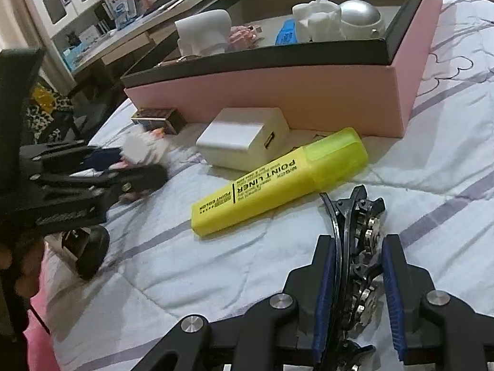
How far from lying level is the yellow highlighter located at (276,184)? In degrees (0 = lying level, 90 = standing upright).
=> 3 degrees
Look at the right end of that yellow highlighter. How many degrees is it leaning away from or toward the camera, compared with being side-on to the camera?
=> toward the camera by 15 degrees
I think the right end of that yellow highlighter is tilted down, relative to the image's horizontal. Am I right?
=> no
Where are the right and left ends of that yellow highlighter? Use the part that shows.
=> (364,145) and (190,225)
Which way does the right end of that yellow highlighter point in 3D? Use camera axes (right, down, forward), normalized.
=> (0.86, -0.40, -0.32)
